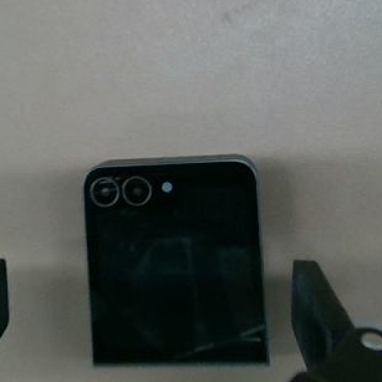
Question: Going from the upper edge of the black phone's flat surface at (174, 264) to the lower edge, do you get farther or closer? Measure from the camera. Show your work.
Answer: Normal (right, down, forward): (-0.04, 0.15, -0.99)
Result: Farther

